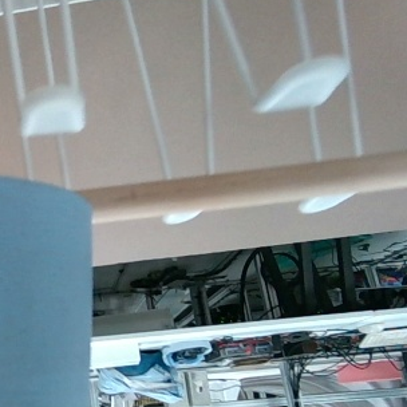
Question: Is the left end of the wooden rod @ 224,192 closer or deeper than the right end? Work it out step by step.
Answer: Ends: left 81,209; right 406,170
Axis, right to left (right, down, forward): (-0.95, 0.09, -0.30)
Result: closer

